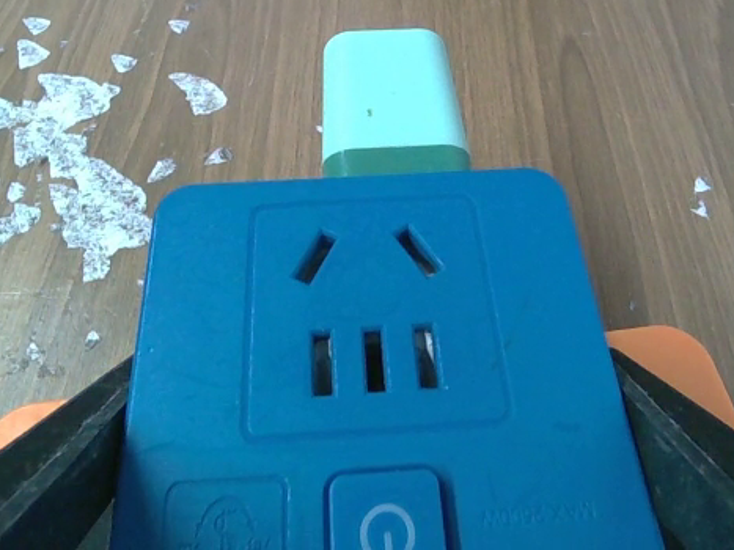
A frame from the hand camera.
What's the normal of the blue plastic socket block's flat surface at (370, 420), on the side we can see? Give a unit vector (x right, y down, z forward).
x=0.01, y=-0.42, z=-0.91

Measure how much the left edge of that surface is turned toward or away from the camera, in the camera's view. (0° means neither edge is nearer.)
toward by 1°

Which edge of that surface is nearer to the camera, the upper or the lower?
lower

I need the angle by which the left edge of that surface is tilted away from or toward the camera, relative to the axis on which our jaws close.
toward by 2°

